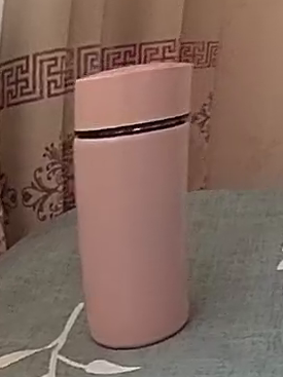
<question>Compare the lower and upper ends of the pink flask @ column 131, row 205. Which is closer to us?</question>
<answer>the upper end</answer>
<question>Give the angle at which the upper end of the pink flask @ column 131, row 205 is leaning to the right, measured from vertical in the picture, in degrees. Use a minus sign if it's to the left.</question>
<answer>-2</answer>
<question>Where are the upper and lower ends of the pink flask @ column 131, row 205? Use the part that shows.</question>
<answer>column 131, row 65 and column 143, row 345</answer>
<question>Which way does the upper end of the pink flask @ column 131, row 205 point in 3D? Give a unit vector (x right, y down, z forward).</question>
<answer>[-0.09, -0.97, -0.23]</answer>
